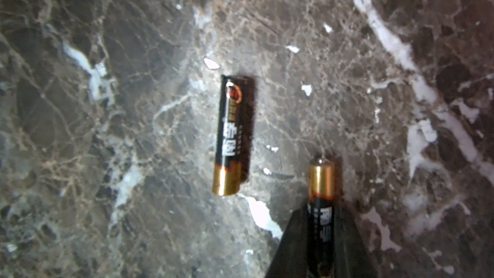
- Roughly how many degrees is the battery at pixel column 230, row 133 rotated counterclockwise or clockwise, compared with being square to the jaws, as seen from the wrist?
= 5° CW
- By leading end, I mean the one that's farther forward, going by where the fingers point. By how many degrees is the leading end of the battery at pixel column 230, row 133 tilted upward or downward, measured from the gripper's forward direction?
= 66° up
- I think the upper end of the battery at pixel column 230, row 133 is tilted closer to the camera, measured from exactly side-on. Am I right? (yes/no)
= yes
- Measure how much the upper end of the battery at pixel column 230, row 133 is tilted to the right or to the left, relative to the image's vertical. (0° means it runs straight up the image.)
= 4° right
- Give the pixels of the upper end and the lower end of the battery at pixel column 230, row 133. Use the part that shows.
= column 234, row 76 and column 226, row 196
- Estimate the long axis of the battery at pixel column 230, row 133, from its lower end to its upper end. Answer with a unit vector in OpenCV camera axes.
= [0.04, -0.97, -0.26]
